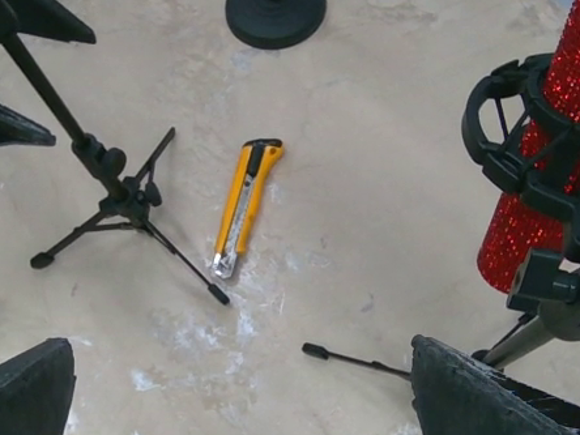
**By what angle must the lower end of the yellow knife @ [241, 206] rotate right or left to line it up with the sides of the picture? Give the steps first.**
Ends: lower [221, 278]; upper [261, 133]
Result: Turn it right by 16 deg.

